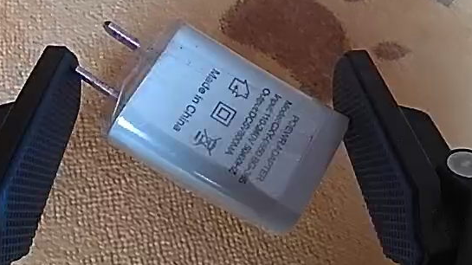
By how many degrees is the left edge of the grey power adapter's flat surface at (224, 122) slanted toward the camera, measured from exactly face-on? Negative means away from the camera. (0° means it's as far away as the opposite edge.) 10
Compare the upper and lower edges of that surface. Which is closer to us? lower
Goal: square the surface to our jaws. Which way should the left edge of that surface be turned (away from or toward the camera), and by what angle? turn it 7° away from the camera
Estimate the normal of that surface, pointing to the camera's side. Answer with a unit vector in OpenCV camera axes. [0.18, -0.26, -0.95]
